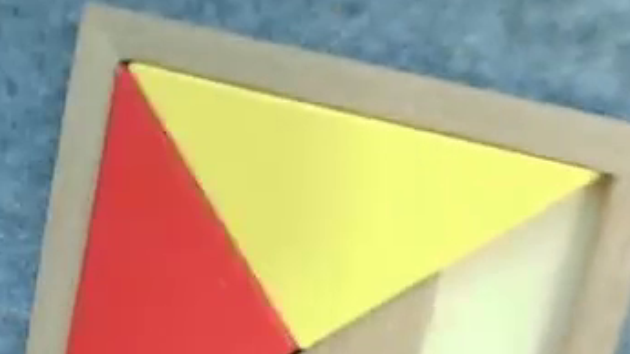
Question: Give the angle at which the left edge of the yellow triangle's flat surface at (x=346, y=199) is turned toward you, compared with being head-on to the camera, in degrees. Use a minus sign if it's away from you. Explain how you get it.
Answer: Normal (right, down, forward): x=-0.22, y=-0.01, z=-0.97
Result: -11

